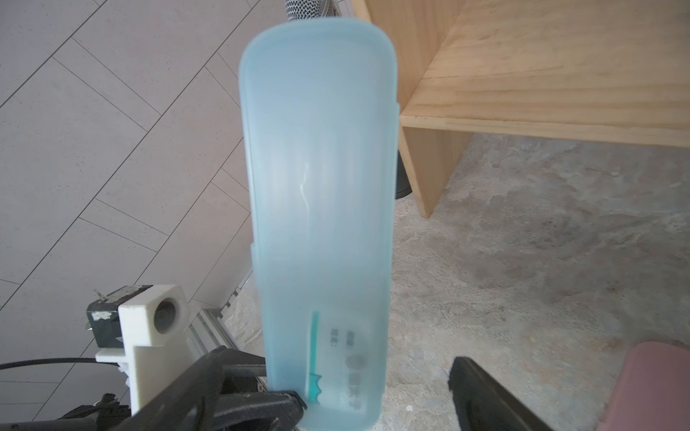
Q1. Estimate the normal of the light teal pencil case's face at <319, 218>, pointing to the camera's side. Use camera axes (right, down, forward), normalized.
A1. x=-0.06, y=0.23, z=-0.97

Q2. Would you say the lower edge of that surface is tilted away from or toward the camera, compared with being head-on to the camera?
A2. Away from the camera.

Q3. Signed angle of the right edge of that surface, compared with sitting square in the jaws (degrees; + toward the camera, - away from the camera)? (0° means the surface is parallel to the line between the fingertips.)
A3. 5

